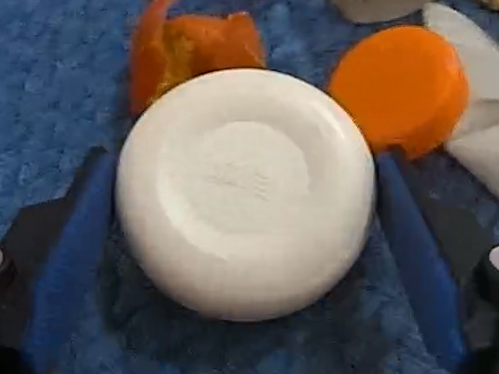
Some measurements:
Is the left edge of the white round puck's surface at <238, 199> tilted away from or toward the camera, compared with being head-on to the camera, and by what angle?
3° toward
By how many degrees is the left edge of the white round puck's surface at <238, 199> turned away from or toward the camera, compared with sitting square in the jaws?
3° toward
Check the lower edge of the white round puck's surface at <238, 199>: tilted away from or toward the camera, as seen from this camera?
Toward
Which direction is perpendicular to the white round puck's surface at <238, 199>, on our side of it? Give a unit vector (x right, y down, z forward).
x=0.06, y=-0.33, z=-0.94
